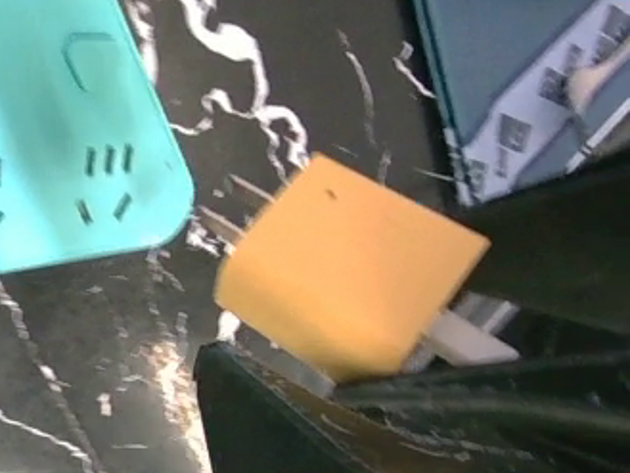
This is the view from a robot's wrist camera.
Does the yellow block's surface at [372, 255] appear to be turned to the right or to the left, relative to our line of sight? Right.
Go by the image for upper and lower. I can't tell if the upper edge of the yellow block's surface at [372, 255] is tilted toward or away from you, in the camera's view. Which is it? Away.
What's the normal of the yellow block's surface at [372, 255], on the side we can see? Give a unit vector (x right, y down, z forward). x=0.21, y=-0.55, z=-0.81
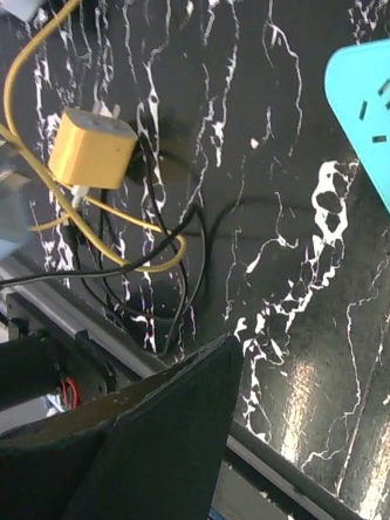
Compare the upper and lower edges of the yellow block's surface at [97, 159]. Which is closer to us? Upper.
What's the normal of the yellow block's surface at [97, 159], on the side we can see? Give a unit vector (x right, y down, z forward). x=0.47, y=0.65, z=-0.59
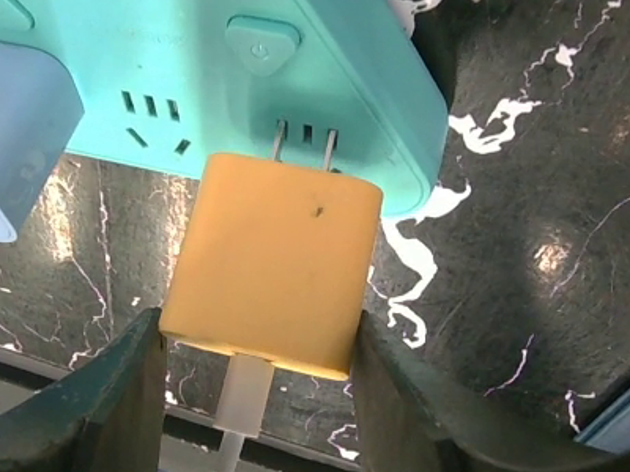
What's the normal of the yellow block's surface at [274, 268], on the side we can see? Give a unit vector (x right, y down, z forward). x=0.02, y=-0.26, z=-0.96
